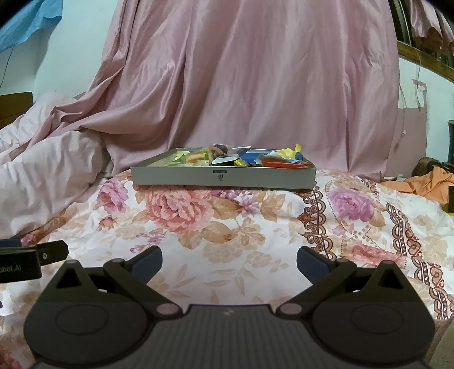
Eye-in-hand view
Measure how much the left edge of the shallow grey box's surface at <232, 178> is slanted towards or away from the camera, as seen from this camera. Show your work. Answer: Normal (right, down, forward): (-0.14, 0.42, -0.90)
Result: away from the camera by 7°
